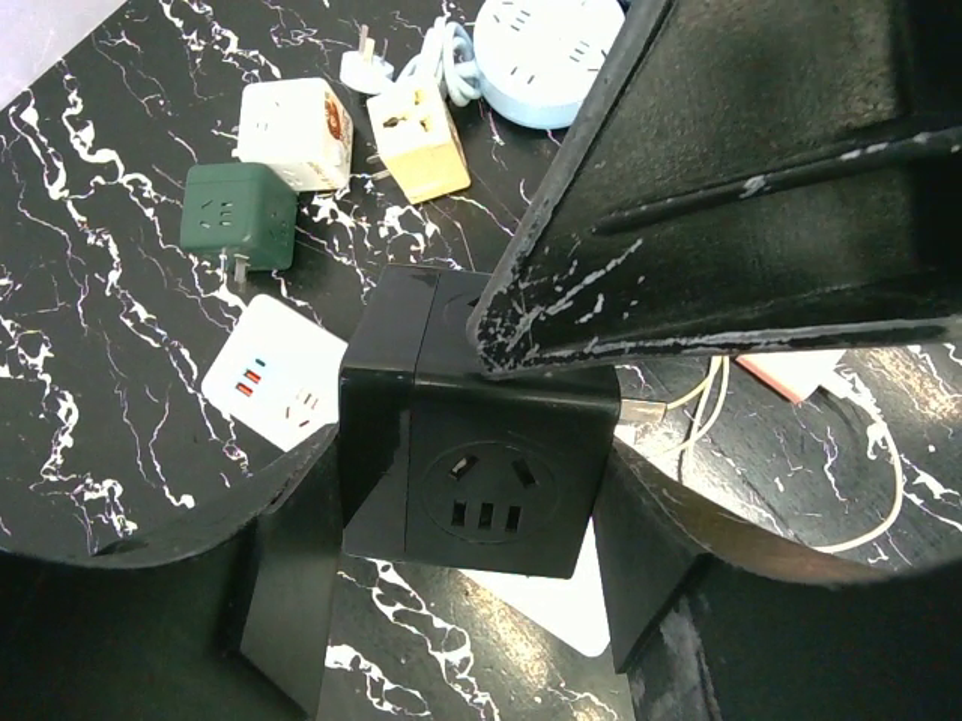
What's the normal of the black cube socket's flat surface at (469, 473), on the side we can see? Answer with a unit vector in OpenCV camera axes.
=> (-0.06, 0.49, -0.87)
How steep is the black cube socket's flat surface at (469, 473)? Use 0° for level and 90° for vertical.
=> 39°.
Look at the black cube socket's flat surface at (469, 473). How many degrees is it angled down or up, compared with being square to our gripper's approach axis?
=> 20° up.
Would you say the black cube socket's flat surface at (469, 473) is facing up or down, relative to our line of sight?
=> Down.
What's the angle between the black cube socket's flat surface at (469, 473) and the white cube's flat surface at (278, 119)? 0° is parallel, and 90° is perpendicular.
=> 37°.
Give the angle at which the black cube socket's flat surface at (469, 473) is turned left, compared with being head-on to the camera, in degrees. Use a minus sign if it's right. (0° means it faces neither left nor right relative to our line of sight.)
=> 6
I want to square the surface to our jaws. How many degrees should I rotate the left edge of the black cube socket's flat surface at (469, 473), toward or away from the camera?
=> Turn it 3° toward the camera.
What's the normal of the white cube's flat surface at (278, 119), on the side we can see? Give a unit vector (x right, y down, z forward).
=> (-0.13, -0.13, -0.98)
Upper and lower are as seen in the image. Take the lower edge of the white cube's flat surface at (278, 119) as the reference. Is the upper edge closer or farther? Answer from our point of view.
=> Farther.
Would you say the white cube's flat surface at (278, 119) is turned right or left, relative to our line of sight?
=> Left.
